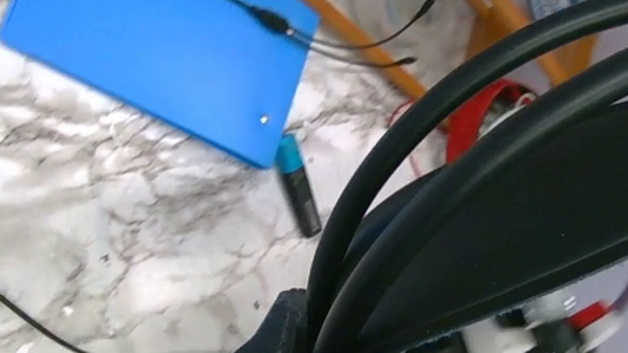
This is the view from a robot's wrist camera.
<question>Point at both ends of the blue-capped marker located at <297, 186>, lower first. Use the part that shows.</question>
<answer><312, 236> and <281, 135></answer>
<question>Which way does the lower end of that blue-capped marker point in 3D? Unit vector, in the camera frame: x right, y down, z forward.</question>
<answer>[0.26, 0.92, 0.30]</answer>
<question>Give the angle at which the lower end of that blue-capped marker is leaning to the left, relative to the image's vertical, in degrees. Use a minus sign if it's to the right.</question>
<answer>-17</answer>
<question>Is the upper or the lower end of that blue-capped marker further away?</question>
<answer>the lower end</answer>
